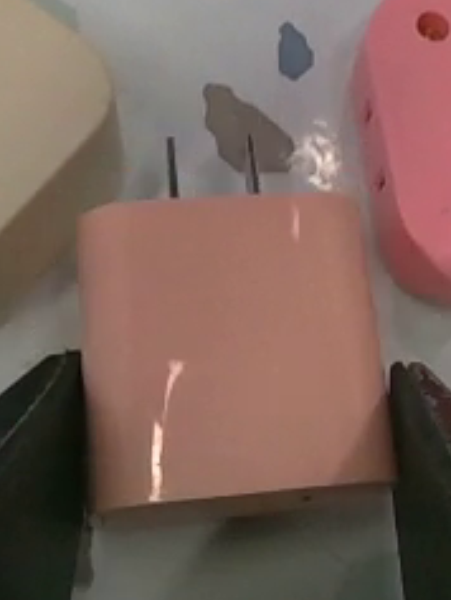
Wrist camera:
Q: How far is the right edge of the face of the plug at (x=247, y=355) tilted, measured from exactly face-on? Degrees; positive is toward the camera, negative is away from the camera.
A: -6
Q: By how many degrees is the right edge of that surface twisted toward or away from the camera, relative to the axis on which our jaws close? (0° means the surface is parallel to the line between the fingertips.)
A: Away by 8°.
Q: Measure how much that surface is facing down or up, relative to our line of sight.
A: Up by 15°.
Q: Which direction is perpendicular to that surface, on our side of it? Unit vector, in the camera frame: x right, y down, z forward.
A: x=0.09, y=-0.30, z=-0.95
